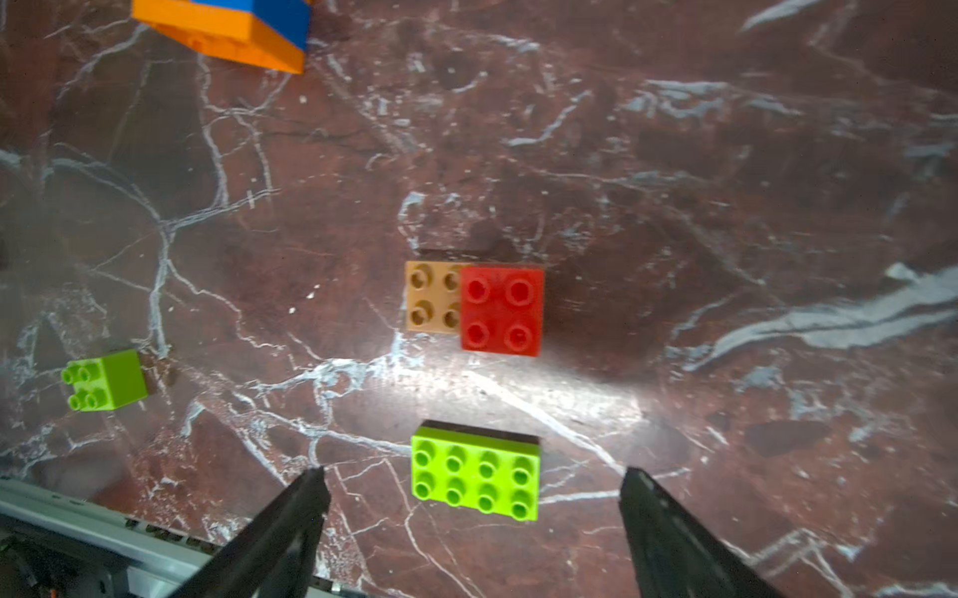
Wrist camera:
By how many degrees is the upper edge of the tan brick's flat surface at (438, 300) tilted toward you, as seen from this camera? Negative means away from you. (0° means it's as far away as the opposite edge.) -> 9
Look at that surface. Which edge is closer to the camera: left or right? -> the right edge
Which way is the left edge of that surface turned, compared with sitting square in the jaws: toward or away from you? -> away from me
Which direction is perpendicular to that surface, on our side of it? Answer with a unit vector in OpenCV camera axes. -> x=-0.27, y=0.14, z=-0.95
